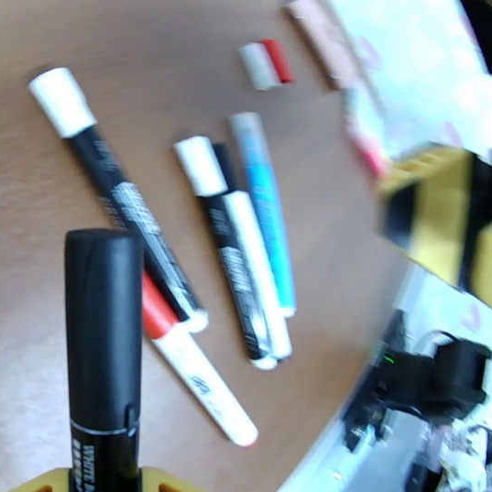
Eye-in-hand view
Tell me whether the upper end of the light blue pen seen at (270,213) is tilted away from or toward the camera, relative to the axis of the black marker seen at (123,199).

away from the camera

